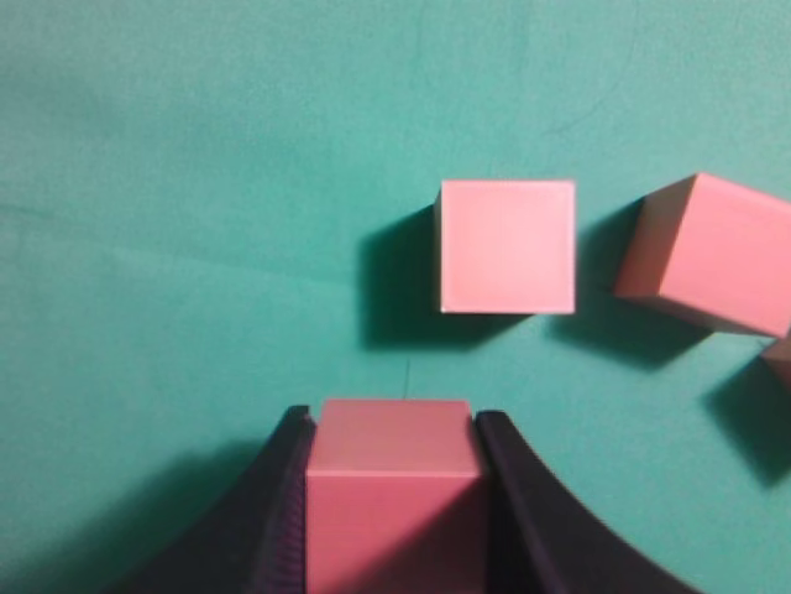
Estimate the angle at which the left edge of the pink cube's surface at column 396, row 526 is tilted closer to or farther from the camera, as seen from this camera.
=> Closer by 1 deg
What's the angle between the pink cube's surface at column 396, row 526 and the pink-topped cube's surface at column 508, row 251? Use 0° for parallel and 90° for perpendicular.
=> 14 deg
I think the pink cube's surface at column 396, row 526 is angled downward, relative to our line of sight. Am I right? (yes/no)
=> Yes
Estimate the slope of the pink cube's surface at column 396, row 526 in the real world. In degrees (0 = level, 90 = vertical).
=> 14 deg
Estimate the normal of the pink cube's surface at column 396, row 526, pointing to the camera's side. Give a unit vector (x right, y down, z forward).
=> [0.02, 0.26, -0.97]
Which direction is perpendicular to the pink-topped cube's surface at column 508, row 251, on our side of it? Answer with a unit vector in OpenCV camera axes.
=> [-0.03, 0.02, -1.00]
